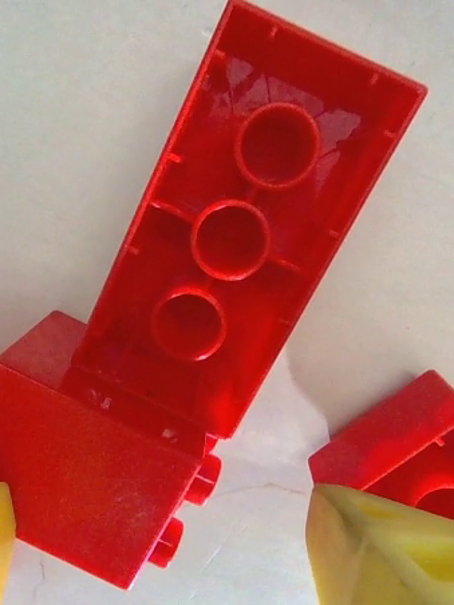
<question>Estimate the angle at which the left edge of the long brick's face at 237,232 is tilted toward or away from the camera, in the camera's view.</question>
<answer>2° toward.</answer>
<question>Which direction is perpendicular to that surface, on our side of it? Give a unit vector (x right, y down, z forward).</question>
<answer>[0.01, 0.22, -0.98]</answer>
